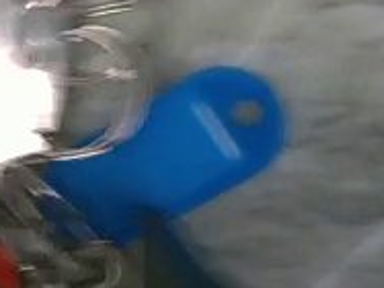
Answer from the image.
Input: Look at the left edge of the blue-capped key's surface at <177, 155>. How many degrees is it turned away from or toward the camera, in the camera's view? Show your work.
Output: Normal (right, down, forward): x=-0.07, y=0.34, z=-0.94
Result: 5° away from the camera
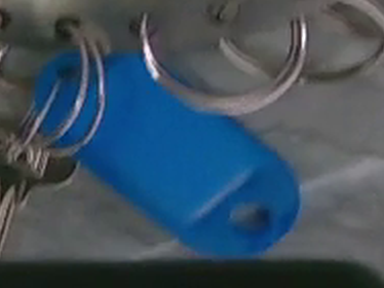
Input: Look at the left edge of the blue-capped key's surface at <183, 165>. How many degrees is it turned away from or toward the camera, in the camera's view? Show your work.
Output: Normal (right, down, forward): x=0.09, y=0.46, z=-0.88
Result: 6° toward the camera
